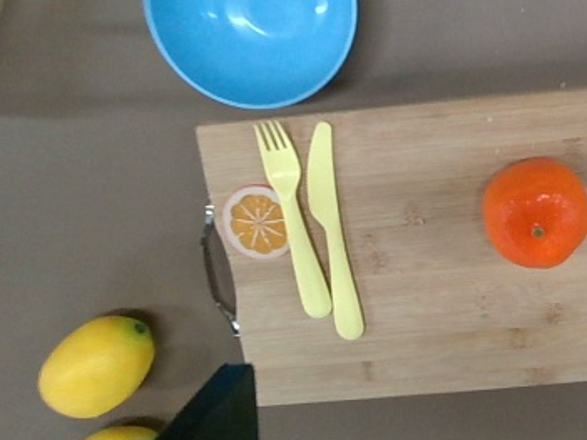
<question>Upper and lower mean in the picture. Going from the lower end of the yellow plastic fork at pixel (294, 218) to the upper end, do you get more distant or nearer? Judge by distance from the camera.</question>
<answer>Nearer.</answer>
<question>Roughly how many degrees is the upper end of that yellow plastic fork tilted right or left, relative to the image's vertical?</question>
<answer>14° left.</answer>
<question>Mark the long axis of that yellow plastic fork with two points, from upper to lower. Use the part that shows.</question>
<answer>(270, 120) and (318, 318)</answer>
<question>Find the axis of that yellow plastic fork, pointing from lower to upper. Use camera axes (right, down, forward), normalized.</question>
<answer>[-0.23, -0.92, -0.32]</answer>
